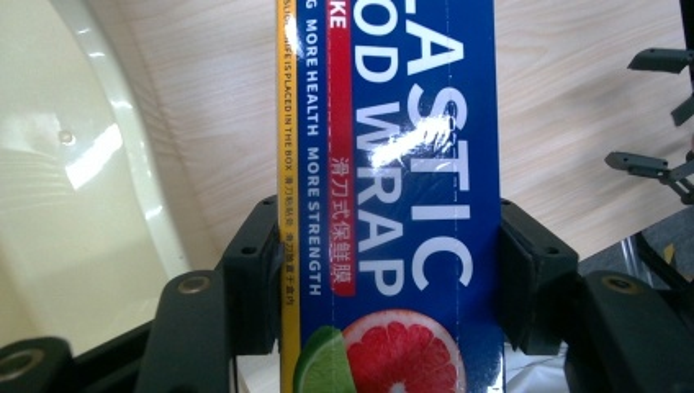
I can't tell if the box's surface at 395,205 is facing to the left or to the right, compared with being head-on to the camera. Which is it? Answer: Right.
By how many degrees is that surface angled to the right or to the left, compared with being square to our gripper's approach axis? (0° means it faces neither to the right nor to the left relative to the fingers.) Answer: 5 degrees right.
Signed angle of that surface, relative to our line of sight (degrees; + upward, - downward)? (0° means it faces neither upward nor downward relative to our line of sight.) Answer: 3
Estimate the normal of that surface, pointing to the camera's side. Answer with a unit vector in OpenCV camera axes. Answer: [0.08, -0.07, -0.99]
